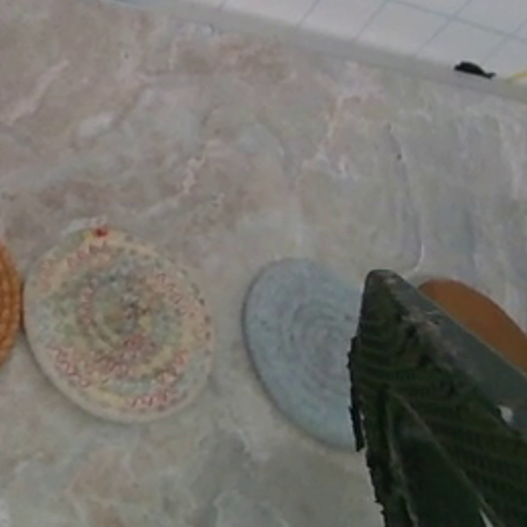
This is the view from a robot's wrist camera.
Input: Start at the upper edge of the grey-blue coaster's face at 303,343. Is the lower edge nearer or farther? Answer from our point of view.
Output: Nearer
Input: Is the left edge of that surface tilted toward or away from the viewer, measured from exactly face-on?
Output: Toward
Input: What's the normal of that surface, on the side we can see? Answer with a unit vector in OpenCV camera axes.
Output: x=0.50, y=-0.49, z=-0.71
